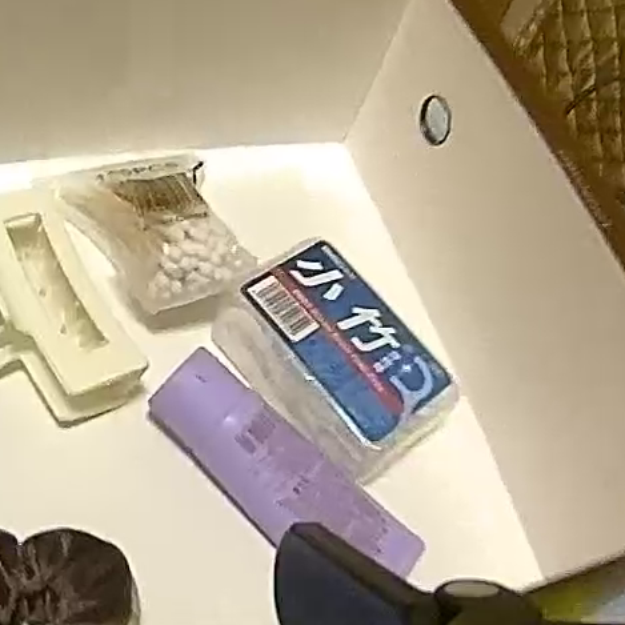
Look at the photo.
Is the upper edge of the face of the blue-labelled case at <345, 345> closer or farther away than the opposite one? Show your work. Normal (right, down, forward): x=0.34, y=-0.56, z=-0.75
Result: farther away
